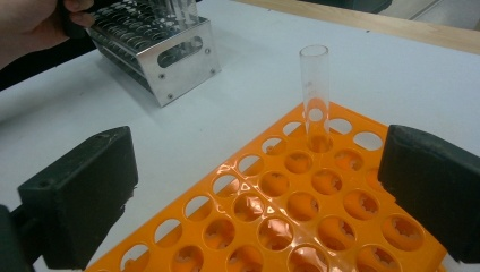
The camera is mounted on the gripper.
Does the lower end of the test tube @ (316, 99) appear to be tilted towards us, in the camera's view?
nope

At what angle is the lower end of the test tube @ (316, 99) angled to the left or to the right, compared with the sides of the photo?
3° right

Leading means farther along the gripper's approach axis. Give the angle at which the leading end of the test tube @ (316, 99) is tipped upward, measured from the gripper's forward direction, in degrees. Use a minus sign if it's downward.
-66

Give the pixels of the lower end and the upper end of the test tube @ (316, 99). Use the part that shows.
(319, 152) and (313, 44)

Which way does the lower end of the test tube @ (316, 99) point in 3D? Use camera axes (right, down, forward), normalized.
(0.25, 0.72, 0.65)

